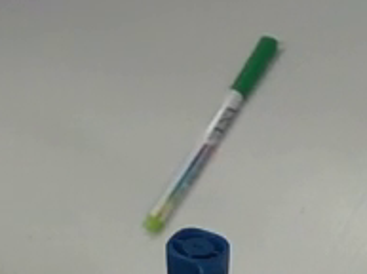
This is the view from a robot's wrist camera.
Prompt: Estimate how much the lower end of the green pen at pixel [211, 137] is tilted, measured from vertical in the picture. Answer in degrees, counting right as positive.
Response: -33

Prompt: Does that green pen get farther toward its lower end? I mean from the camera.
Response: Nope.

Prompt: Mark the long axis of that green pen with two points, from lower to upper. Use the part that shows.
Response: [150, 232] and [274, 38]

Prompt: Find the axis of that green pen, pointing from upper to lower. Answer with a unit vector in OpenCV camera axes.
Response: x=-0.53, y=0.81, z=-0.26

